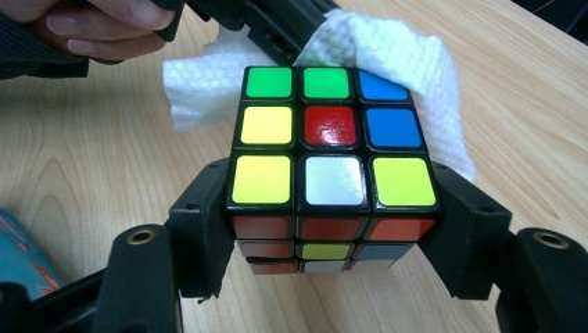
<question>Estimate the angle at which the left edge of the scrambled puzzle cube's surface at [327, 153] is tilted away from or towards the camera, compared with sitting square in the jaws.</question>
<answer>0 deg</answer>
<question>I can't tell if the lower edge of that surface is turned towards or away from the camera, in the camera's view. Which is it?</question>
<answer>towards the camera</answer>
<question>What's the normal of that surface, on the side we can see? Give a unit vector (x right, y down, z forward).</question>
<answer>x=0.01, y=-0.57, z=-0.82</answer>
